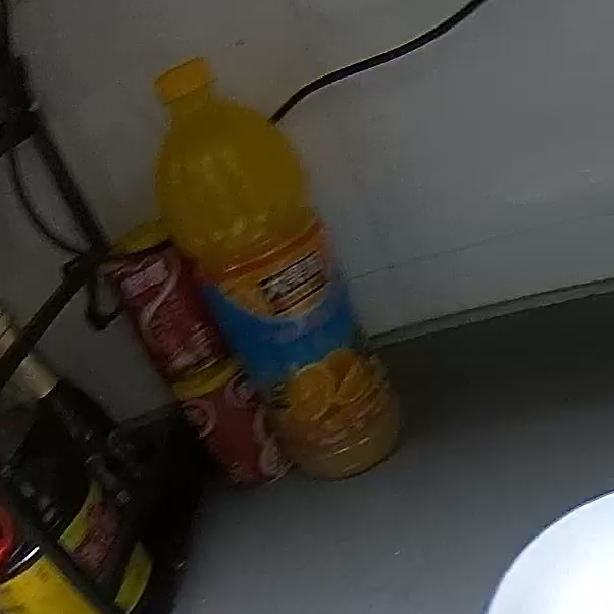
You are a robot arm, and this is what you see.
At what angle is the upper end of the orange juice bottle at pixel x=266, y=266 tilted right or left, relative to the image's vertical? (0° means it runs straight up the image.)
26 degrees left.
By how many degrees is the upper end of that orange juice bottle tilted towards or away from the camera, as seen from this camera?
14 degrees towards the camera.
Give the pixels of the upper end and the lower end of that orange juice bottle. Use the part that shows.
x=175, y=66 and x=367, y=467
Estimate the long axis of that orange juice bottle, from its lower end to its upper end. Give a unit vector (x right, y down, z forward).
x=-0.43, y=-0.86, z=-0.29
